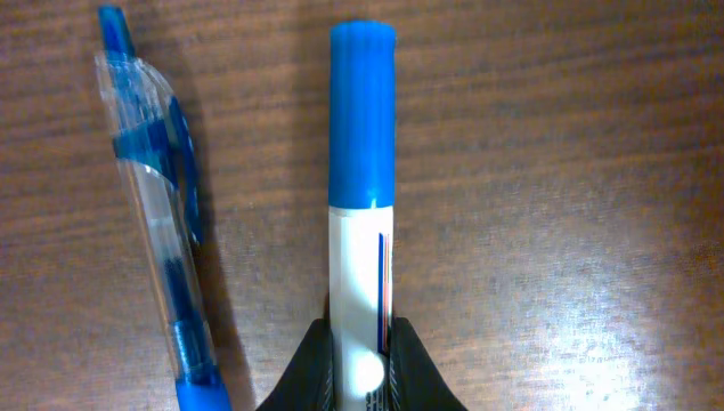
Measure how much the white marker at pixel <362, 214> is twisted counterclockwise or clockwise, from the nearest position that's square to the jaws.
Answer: 0°
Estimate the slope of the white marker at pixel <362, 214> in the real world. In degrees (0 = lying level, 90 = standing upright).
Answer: 4°
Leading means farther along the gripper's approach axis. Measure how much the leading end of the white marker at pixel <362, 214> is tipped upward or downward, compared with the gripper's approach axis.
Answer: up by 69°
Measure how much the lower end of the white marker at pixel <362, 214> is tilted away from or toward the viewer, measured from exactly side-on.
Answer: away by 8°
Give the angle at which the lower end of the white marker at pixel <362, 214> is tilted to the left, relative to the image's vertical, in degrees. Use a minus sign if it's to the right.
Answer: 1
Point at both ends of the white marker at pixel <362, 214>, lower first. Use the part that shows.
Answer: <359, 410> and <365, 22>
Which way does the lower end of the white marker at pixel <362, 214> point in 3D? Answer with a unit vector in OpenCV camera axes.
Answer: x=-0.02, y=1.00, z=0.08
